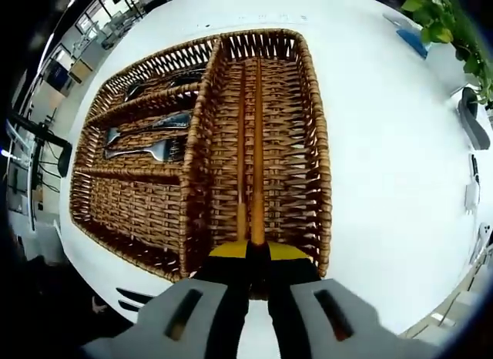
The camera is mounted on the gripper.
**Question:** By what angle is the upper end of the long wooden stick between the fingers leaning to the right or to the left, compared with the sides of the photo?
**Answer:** 0 degrees

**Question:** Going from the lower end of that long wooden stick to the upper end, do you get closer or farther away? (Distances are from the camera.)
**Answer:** farther away

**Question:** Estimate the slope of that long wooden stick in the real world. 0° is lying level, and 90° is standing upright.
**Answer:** 9 degrees

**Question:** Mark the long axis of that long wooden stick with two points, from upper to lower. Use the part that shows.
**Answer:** column 258, row 58 and column 257, row 245

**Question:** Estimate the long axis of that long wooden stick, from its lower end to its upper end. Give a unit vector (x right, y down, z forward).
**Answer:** x=0.03, y=-0.95, z=0.31

